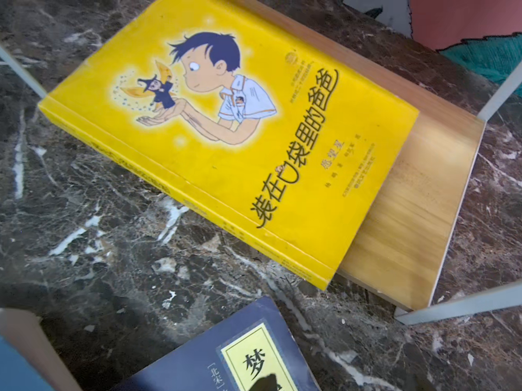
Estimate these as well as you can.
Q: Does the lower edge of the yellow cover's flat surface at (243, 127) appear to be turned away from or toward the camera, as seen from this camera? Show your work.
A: Normal (right, down, forward): (-0.15, -0.43, -0.89)
Result: toward the camera
